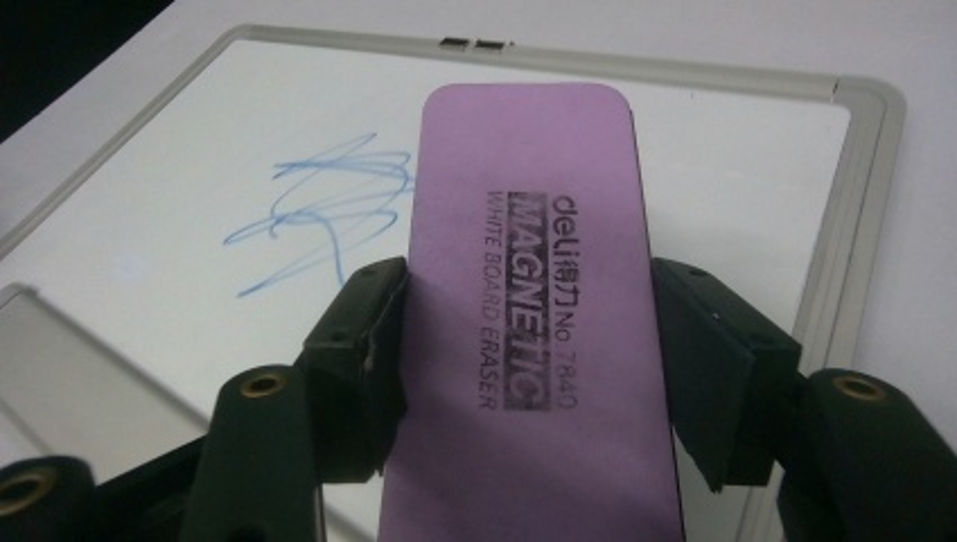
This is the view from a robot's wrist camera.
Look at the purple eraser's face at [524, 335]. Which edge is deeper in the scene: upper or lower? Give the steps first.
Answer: Normal (right, down, forward): [-0.10, -0.36, -0.93]
Result: the upper edge
